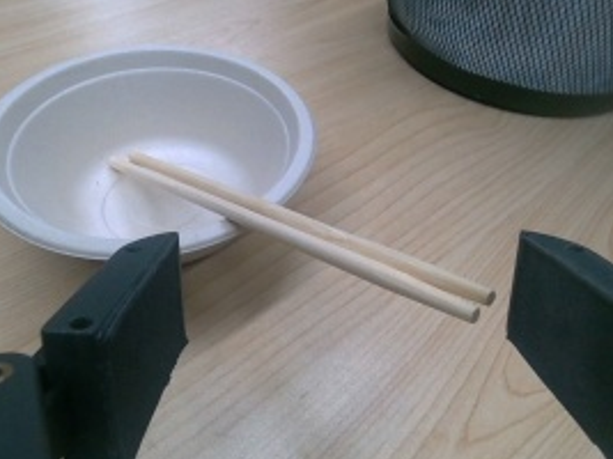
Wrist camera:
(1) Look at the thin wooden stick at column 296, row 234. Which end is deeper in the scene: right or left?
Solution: Left.
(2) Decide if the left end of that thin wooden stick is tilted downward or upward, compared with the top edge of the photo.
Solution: Up.
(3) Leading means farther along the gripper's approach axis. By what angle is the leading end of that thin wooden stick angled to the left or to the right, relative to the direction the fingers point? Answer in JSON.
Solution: {"direction": "left", "degrees": 53}
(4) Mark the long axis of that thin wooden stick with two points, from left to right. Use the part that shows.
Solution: column 114, row 153 and column 478, row 315
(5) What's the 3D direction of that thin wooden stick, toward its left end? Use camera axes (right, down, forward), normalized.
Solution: [-0.80, -0.35, 0.50]
